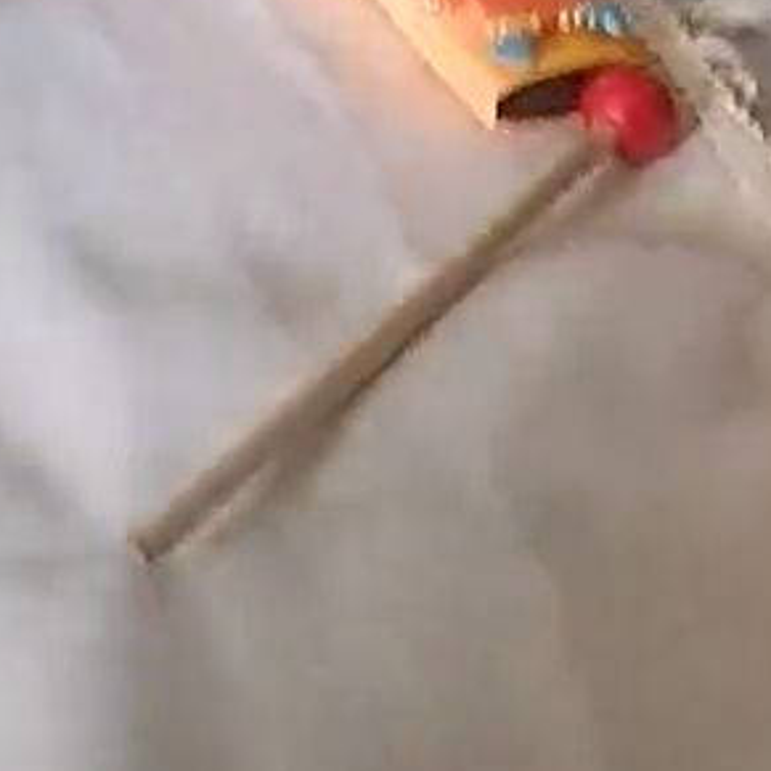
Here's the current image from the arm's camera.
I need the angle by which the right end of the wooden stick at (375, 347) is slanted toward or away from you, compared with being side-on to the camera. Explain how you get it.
Ends: right (608, 142); left (138, 555)
Axis, left to right (right, down, forward): x=0.62, y=-0.55, z=0.56
Result: 36° away.

